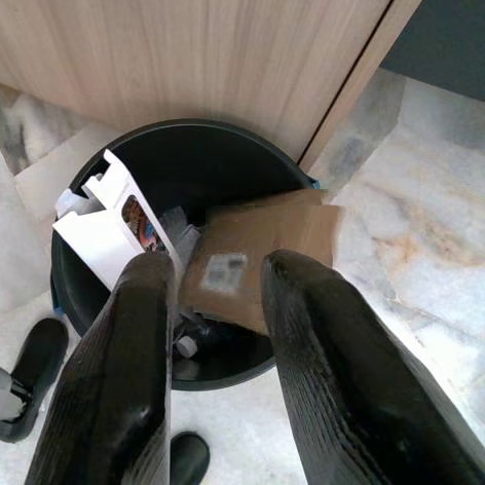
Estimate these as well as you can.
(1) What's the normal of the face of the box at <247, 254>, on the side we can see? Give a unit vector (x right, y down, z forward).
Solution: [-0.77, -0.28, -0.57]
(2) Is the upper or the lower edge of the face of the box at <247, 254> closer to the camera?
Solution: Lower
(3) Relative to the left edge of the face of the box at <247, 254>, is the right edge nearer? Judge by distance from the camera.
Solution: Yes
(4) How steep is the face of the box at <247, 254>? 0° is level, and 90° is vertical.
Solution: 57°
